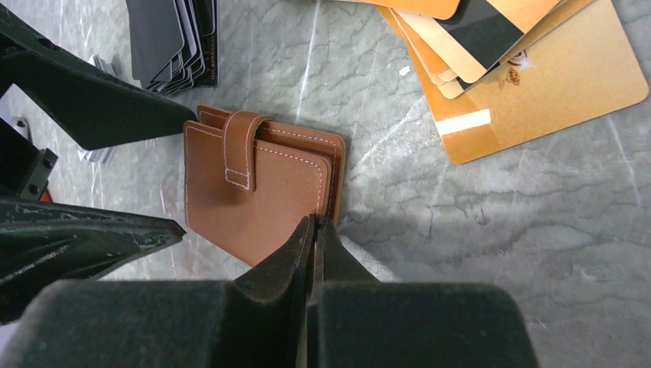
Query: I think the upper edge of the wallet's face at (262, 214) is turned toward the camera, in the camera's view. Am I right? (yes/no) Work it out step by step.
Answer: Normal (right, down, forward): x=-0.58, y=0.21, z=-0.79
Result: Yes
